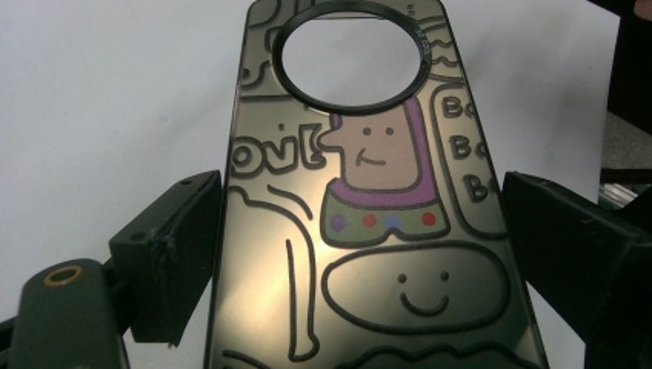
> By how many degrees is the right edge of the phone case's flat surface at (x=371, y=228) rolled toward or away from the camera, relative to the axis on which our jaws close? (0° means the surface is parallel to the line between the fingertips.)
0 deg
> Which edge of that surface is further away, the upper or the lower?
The upper edge
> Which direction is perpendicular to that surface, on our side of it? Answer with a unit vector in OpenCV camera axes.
(0.00, -0.45, -0.89)
